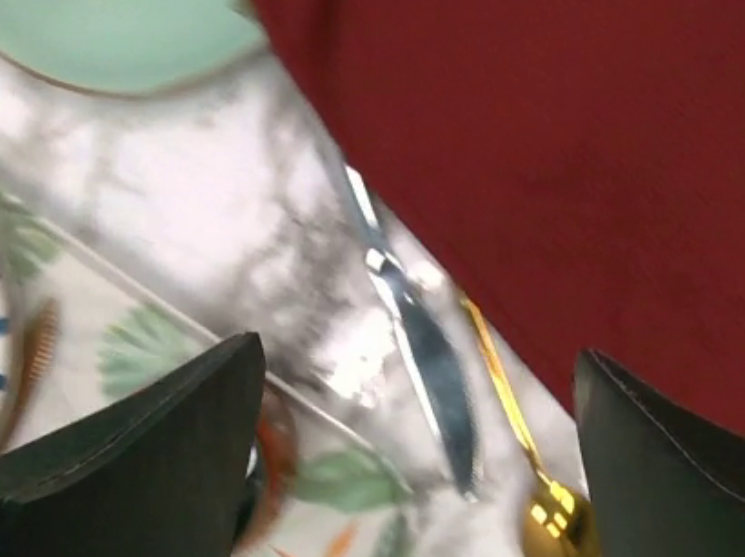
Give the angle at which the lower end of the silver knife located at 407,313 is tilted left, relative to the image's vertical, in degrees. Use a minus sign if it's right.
-24

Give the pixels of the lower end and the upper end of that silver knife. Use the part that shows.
485,492 and 329,137

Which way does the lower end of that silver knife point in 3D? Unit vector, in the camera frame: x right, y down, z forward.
[0.40, 0.92, -0.04]

